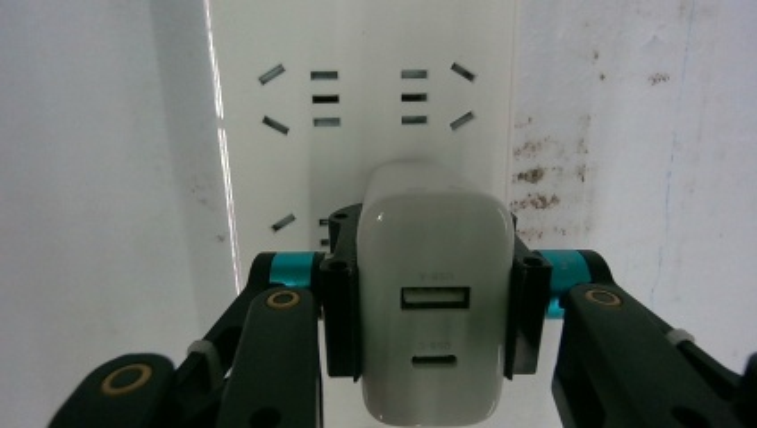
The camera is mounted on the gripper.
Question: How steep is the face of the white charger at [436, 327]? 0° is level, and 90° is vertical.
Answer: 4 degrees

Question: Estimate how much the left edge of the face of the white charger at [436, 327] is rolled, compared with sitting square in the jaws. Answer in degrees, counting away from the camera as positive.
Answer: -1

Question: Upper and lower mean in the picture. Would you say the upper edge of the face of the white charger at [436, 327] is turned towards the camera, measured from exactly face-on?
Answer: yes

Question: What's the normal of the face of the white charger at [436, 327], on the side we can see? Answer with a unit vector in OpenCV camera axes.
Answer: (0.03, 0.23, -0.97)

